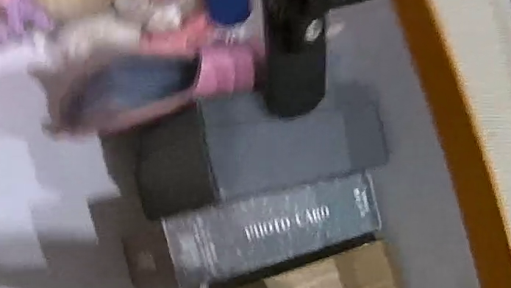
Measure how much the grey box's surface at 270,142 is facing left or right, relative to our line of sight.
26° right.
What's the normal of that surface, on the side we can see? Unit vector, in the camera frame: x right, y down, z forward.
[0.41, -0.15, -0.90]
